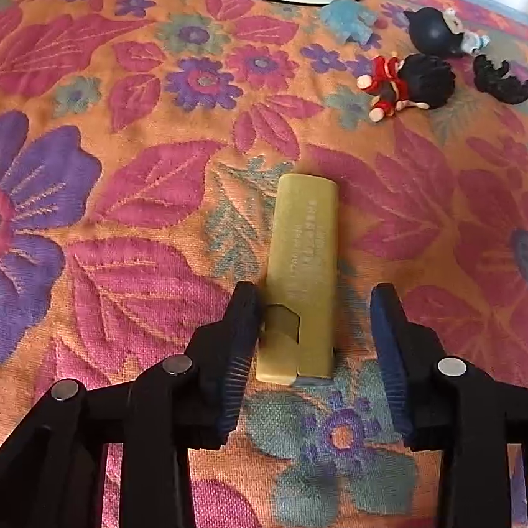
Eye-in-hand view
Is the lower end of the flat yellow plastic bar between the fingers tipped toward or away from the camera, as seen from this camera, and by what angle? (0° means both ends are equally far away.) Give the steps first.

Ends: lower column 299, row 386; upper column 302, row 173
Axis, upper to lower (right, down, forward): [-0.06, 0.90, -0.43]
Result: 25° toward the camera

